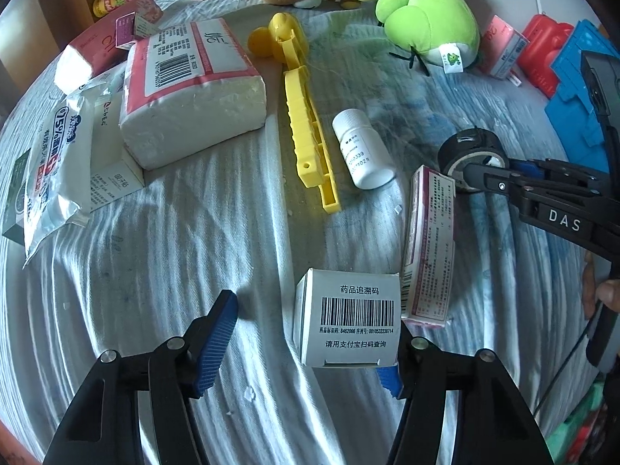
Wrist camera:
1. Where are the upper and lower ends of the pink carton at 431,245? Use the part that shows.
431,165 and 421,324
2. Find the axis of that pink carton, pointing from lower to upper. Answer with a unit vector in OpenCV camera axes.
(0.23, -0.91, 0.34)
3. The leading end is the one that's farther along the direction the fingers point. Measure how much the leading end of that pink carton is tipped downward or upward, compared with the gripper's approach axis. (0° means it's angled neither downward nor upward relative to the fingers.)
up by 55 deg
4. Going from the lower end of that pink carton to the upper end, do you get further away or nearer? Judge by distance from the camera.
further away
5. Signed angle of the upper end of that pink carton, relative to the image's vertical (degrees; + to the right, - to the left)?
4
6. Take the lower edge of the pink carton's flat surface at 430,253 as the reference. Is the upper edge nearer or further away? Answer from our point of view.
further away
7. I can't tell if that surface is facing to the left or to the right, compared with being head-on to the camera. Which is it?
right
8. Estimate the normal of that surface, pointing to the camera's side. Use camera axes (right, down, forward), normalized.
(0.13, -0.31, -0.94)
